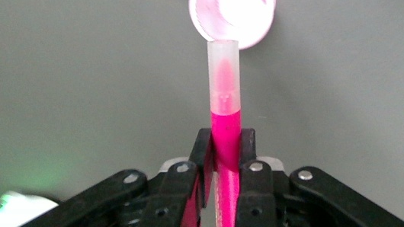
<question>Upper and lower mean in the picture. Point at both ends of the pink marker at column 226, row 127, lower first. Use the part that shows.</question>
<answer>column 228, row 226 and column 224, row 40</answer>
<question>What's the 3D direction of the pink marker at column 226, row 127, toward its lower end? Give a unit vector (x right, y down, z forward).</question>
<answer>[0.05, 0.94, 0.33]</answer>
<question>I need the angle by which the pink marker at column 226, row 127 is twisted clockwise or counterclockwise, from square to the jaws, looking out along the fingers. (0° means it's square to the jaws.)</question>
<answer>0 degrees</answer>
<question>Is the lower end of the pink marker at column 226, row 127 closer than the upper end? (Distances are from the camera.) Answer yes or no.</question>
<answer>No</answer>
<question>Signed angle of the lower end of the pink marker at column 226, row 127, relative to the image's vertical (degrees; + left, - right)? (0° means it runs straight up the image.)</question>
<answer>-1</answer>
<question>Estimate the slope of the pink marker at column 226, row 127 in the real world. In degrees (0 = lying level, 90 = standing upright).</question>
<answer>7 degrees</answer>
